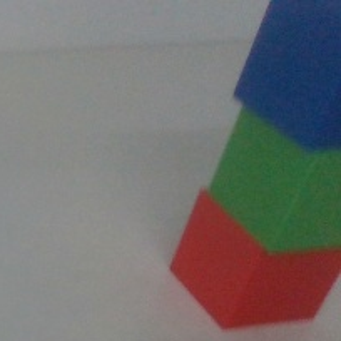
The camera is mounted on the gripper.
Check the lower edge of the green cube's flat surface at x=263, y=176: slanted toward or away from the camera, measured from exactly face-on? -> away
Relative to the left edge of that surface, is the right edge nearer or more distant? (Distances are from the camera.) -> nearer
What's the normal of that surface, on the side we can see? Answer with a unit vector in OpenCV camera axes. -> [-0.80, 0.14, -0.59]
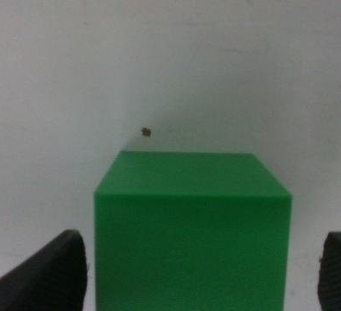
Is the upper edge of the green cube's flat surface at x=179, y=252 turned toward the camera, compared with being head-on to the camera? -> yes
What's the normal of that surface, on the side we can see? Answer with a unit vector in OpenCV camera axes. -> [0.02, 0.13, -0.99]
